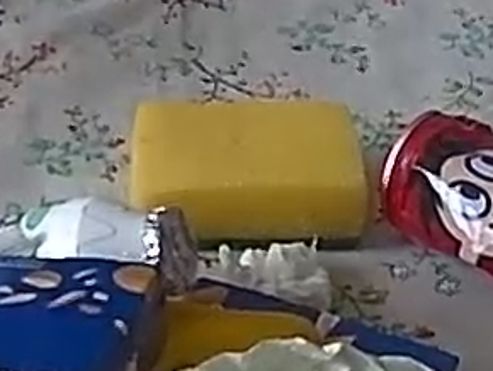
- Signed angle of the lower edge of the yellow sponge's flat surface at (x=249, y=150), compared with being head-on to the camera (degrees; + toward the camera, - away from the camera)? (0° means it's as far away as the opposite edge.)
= 53
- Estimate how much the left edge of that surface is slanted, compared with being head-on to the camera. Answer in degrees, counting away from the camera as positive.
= -3
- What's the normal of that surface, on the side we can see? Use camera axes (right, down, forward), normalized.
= x=0.03, y=-0.78, z=-0.62
